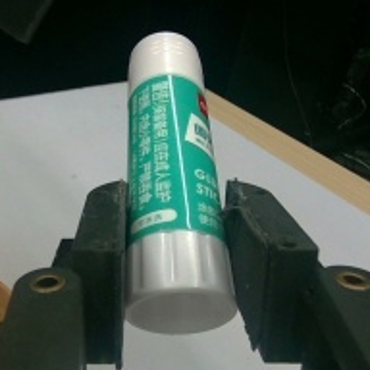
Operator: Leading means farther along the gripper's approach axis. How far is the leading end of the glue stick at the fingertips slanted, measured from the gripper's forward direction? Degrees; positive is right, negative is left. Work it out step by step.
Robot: Ends: upper (x=167, y=31); lower (x=180, y=332)
Axis, lower to upper (right, down, forward): [-0.05, -0.80, 0.59]
Fingers: [-0.11, -0.29, 0.95]
Result: 1
